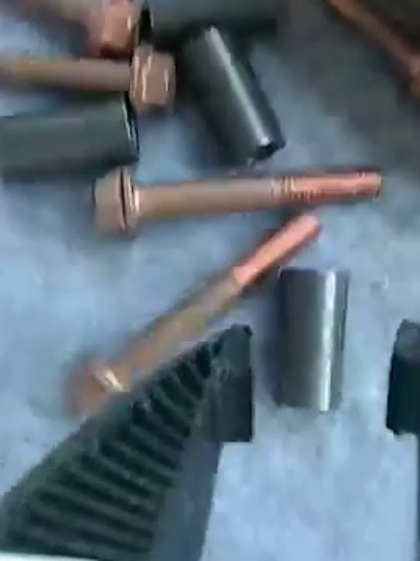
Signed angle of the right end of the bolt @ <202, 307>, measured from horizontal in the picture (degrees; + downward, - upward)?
-38
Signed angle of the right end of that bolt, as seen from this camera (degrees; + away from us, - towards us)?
1
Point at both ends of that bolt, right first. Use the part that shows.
<318, 217> and <73, 407>
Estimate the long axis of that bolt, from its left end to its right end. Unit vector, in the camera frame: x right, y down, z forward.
(0.79, -0.61, 0.05)
